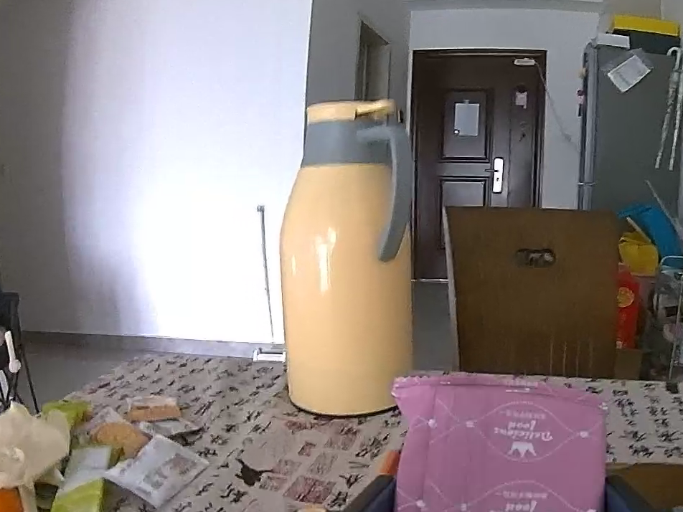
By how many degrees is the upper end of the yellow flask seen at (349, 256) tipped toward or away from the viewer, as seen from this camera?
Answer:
Toward by 6 degrees.
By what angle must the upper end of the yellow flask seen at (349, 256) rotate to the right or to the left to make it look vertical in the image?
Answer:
Turn it left by 5 degrees.
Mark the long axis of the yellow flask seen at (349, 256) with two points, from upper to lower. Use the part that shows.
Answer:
(368, 97) and (339, 417)
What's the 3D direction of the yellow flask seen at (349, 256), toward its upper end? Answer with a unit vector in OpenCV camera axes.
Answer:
(0.07, -0.99, -0.10)
